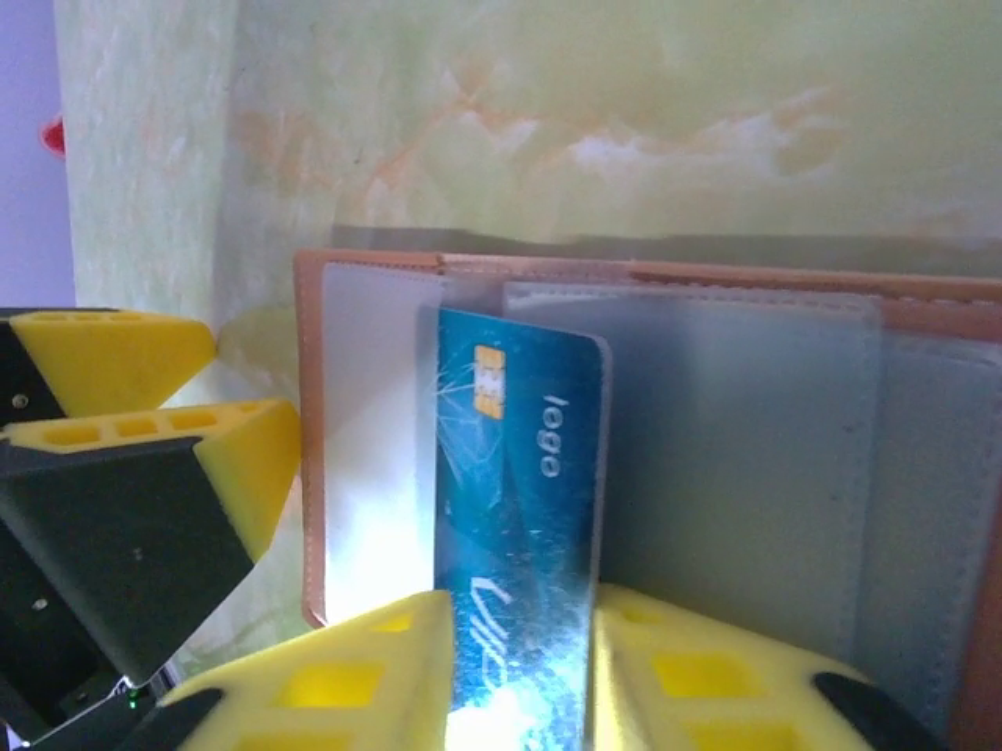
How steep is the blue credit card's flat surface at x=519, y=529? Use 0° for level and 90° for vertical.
5°
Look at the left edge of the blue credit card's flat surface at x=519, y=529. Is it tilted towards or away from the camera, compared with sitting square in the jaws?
away
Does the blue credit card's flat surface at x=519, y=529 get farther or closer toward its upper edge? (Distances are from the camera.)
closer
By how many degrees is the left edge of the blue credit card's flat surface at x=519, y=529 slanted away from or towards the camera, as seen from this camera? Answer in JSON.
{"direction": "away", "degrees": 43}
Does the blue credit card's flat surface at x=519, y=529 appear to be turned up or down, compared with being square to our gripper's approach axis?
up
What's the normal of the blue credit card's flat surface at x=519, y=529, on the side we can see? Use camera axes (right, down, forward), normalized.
[-0.68, 0.09, -0.73]
